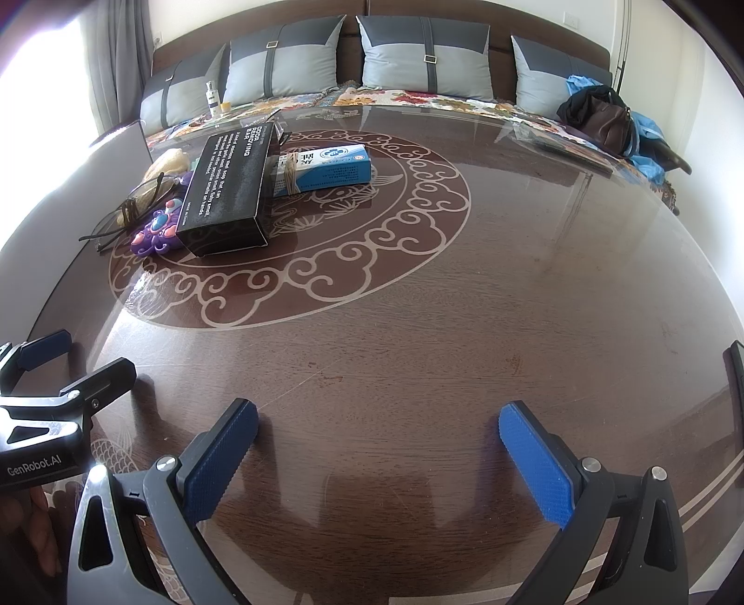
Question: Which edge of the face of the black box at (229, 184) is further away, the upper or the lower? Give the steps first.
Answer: Normal (right, down, forward): (0.03, -0.34, -0.94)
Result: upper

